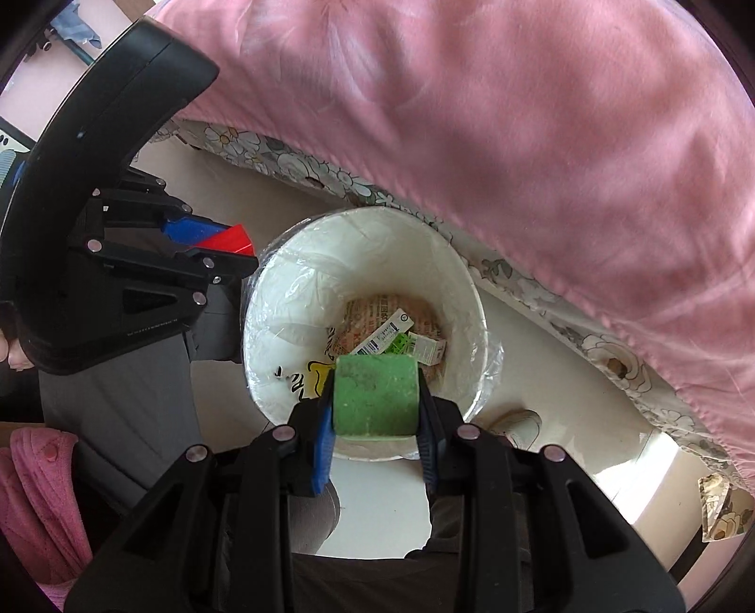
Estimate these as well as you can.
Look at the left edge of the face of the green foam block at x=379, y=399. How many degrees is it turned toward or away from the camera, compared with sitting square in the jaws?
4° toward the camera

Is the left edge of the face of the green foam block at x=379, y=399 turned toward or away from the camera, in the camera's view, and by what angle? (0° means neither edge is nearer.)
5° toward the camera

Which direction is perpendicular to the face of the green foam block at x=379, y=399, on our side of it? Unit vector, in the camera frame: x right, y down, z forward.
x=0.08, y=-0.41, z=-0.91

